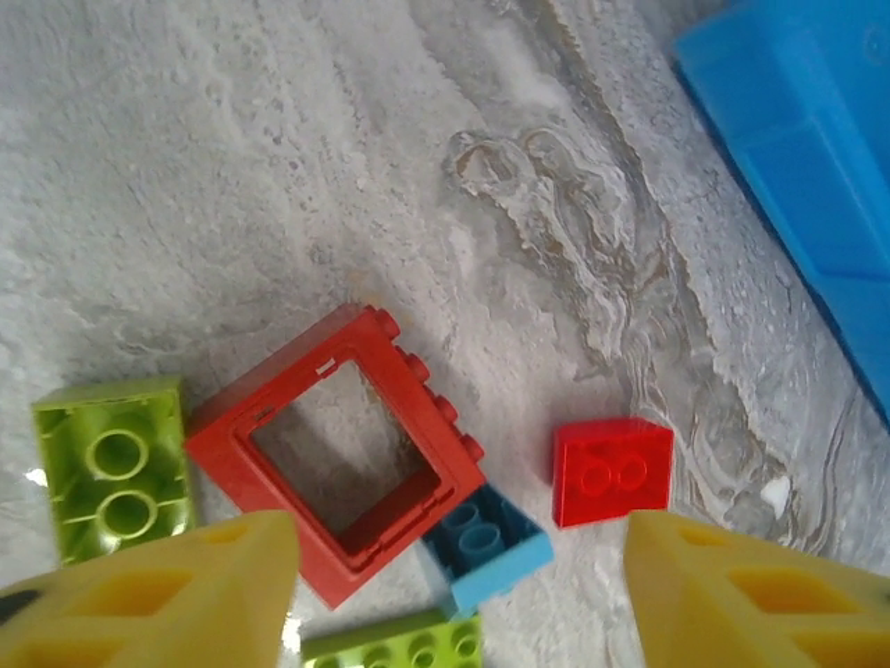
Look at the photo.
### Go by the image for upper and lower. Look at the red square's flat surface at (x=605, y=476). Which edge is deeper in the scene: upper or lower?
the lower edge

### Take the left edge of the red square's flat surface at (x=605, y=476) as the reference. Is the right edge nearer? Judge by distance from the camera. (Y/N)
N

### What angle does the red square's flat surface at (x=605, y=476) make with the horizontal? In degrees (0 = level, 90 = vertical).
2°

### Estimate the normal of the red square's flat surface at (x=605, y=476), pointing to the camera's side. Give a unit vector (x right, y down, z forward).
(0.36, 0.16, -0.92)

